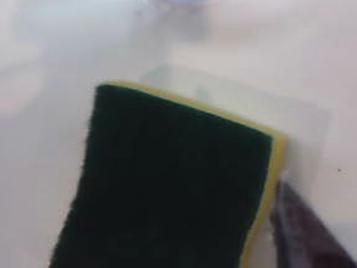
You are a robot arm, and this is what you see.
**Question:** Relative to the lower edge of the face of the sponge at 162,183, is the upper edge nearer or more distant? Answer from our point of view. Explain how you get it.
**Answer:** Normal (right, down, forward): x=-0.32, y=0.10, z=-0.94
Result: nearer

